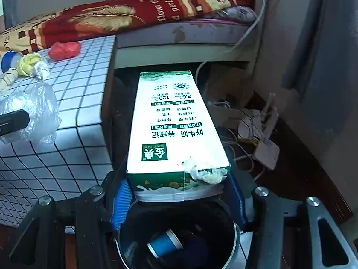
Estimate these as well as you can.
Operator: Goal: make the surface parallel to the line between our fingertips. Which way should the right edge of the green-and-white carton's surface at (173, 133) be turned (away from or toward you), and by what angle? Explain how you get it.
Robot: Normal (right, down, forward): (-0.01, -0.73, -0.69)
Line between the fingertips: (1.00, 0.00, 0.01)
Result: turn it 1 deg away from me
